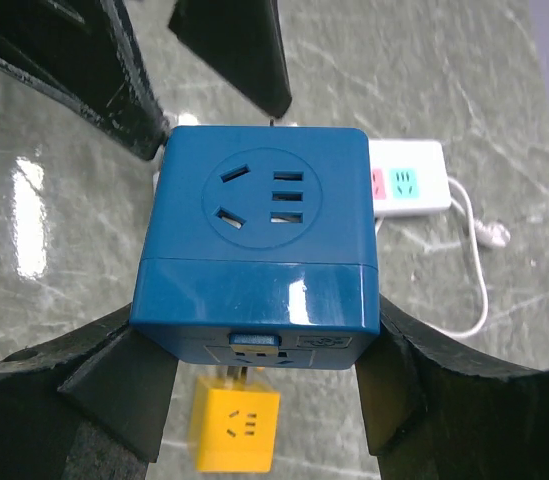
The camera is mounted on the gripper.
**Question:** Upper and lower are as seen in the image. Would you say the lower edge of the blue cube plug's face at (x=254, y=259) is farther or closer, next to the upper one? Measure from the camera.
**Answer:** closer

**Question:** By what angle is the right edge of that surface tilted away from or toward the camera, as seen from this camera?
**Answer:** toward by 4°

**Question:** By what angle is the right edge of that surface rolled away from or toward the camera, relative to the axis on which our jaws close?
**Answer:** away by 1°

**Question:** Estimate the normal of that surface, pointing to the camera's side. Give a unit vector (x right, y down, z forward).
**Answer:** x=-0.01, y=-0.46, z=-0.89

